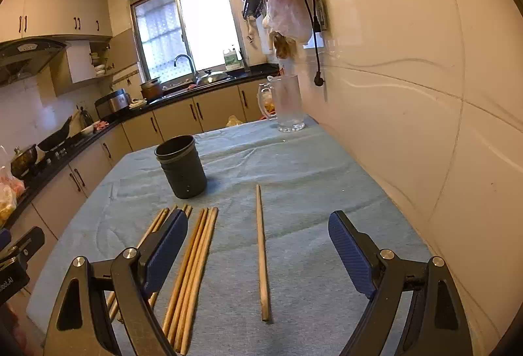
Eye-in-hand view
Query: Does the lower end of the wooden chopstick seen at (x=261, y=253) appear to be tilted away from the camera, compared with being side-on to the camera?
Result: No.
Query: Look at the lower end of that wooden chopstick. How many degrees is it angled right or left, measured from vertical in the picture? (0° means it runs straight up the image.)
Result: 3 degrees right.
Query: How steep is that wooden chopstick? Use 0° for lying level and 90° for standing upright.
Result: 2 degrees.
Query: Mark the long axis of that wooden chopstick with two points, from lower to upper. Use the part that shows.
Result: (x=266, y=321) and (x=257, y=184)
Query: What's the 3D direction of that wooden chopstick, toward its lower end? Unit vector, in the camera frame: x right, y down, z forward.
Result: (0.05, 0.54, -0.84)
